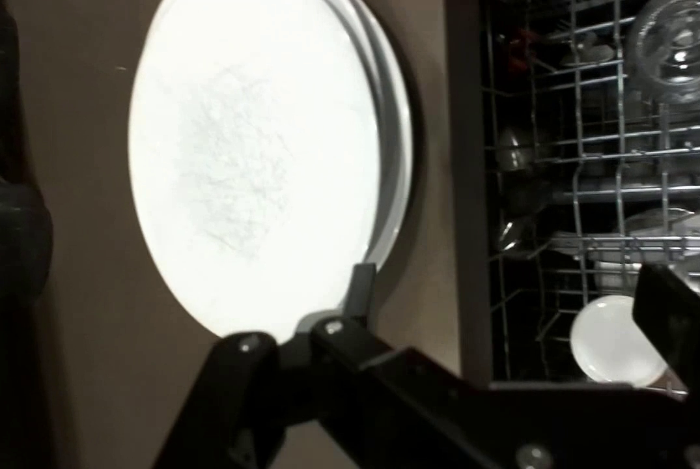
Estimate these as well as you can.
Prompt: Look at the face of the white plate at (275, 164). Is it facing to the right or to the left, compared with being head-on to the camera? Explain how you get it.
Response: Normal (right, down, forward): x=-0.58, y=0.10, z=-0.81
Result: Left

